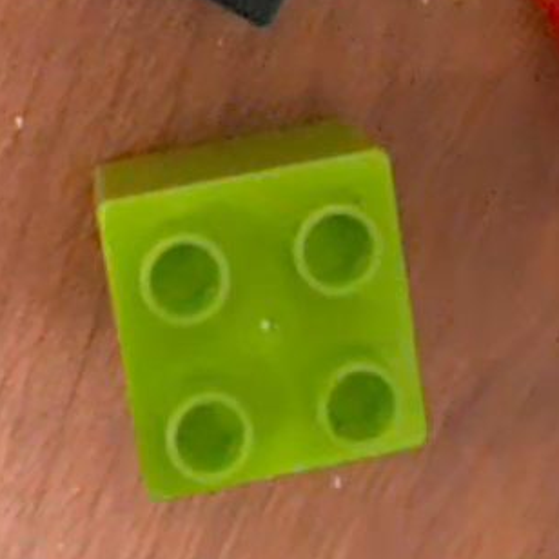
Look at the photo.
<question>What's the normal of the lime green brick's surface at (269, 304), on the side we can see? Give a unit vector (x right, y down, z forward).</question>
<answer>(0.14, 0.21, -0.97)</answer>
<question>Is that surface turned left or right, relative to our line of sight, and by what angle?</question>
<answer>Right by 8°</answer>
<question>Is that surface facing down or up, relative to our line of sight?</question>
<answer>Down</answer>
